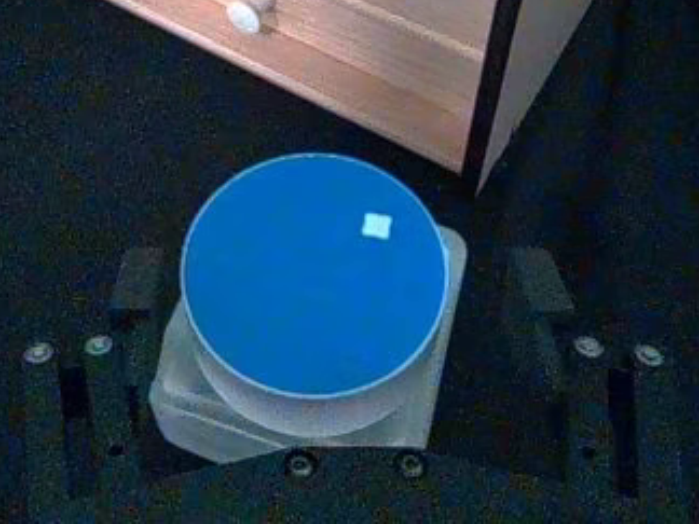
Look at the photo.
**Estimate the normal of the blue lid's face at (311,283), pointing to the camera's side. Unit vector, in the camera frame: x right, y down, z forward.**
(-0.02, -0.42, -0.91)

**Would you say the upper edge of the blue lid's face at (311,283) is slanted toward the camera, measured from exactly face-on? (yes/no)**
No.

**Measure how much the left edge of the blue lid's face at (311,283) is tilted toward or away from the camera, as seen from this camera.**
3 degrees away from the camera.

